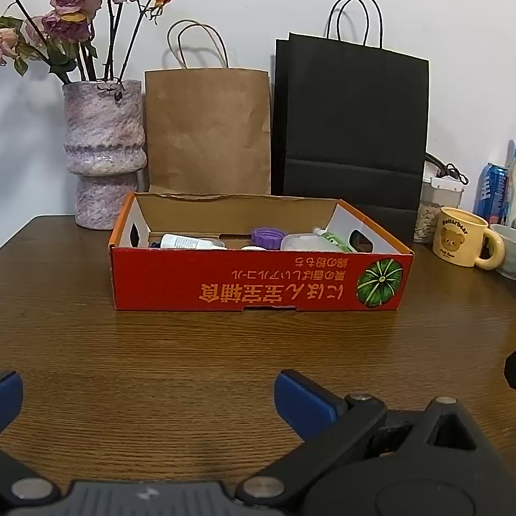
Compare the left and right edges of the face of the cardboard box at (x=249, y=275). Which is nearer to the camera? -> the left edge
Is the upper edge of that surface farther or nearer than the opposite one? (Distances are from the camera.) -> nearer
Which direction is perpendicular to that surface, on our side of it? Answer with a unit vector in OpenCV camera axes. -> [0.20, 0.44, -0.87]
